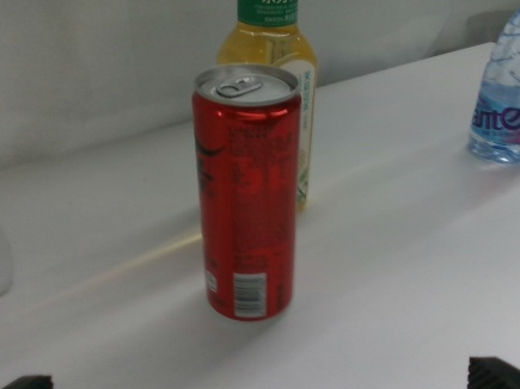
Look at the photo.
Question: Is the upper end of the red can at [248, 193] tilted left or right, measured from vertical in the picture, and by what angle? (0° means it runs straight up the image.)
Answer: 0°

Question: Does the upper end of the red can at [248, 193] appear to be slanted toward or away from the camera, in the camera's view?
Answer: toward

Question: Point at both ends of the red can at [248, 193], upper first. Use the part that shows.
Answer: [248, 64] and [248, 320]

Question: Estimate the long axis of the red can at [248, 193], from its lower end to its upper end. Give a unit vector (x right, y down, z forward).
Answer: [0.01, -0.81, -0.58]

